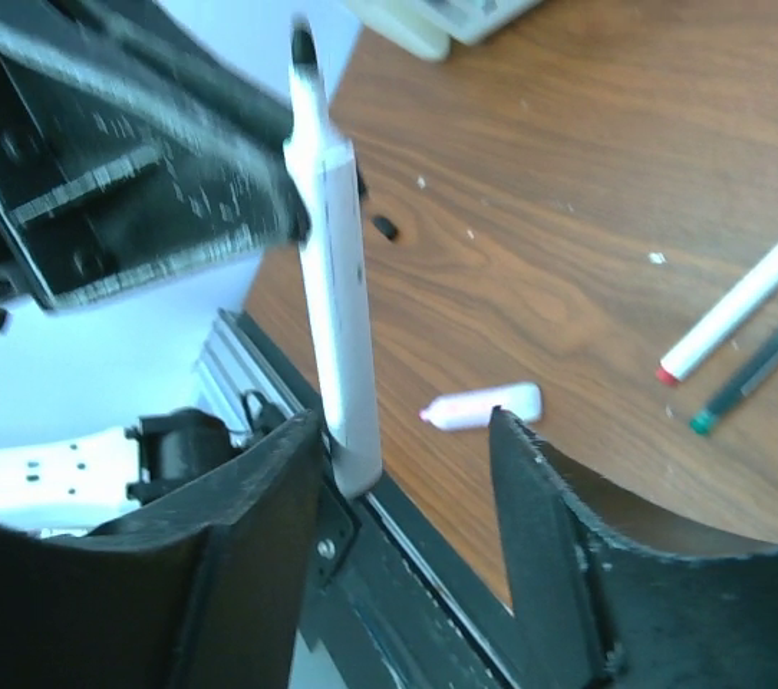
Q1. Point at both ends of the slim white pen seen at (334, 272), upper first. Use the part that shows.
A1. (302, 23) and (364, 495)

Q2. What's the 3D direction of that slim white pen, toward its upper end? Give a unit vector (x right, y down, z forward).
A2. (-0.06, -0.83, -0.55)

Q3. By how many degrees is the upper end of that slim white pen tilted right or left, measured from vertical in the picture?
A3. 7° left

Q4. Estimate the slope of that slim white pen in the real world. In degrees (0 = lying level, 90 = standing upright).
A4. 35°

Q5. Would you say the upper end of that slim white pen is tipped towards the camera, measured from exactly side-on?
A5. yes

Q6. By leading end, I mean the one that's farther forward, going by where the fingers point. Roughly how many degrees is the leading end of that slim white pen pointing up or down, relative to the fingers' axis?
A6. 74° up

